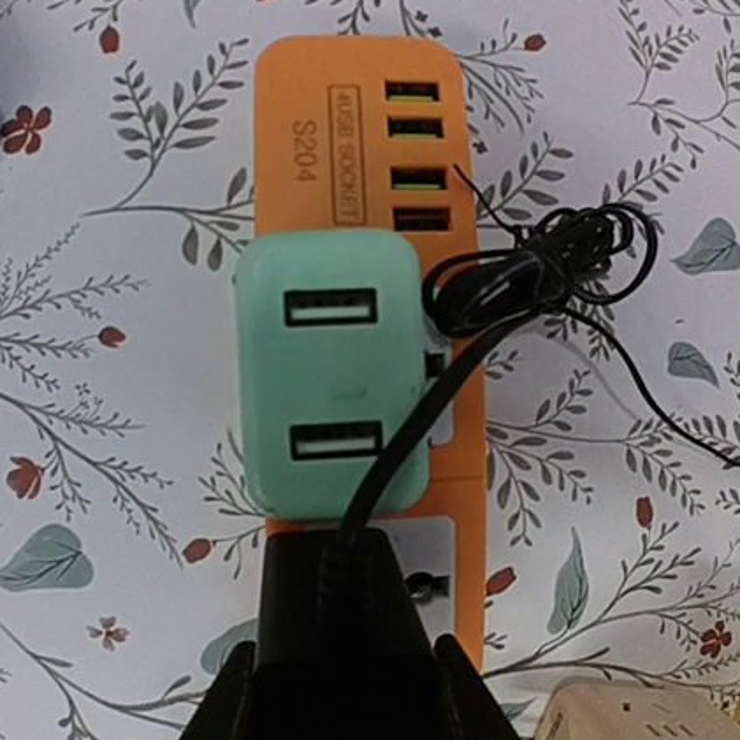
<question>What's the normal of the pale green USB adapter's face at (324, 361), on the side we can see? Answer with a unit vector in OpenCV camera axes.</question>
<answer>[0.19, 0.02, -0.98]</answer>
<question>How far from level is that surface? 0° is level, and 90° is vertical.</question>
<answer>3°.</answer>
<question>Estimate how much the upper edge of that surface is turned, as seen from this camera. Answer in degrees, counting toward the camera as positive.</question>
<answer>0</answer>
